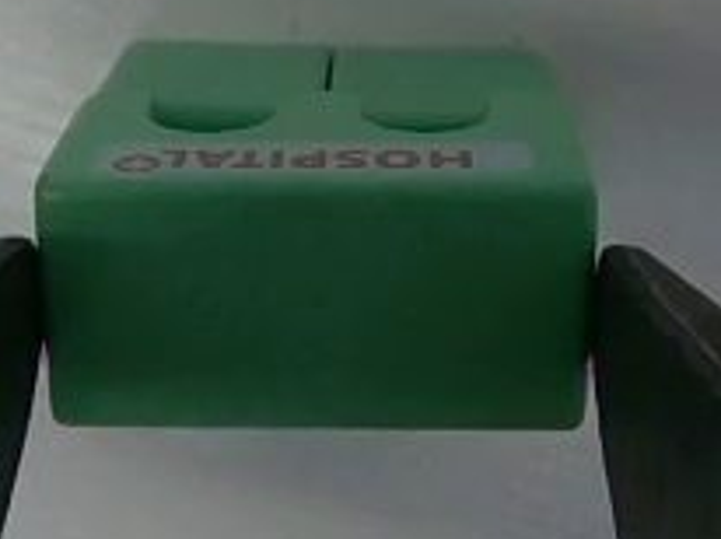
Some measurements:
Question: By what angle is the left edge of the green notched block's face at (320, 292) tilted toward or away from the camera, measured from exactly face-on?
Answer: Away by 4 deg.

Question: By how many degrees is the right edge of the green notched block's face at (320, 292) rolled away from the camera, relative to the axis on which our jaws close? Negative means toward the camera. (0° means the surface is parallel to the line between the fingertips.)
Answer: -1

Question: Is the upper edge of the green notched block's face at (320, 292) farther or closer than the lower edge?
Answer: Closer.

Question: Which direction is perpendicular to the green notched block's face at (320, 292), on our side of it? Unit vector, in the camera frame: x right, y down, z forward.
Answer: x=-0.03, y=0.40, z=-0.91

